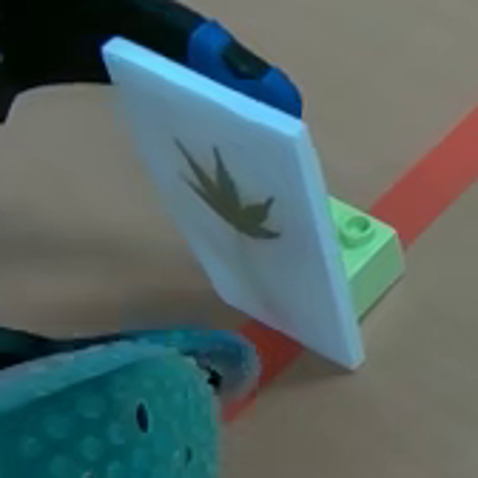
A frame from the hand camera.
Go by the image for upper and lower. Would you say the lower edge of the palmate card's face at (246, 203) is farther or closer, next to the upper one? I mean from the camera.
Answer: Farther.
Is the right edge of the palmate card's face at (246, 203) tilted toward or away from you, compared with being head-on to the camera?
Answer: Toward me.
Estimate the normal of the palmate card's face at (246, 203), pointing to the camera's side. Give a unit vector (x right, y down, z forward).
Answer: [-0.64, 0.67, -0.39]
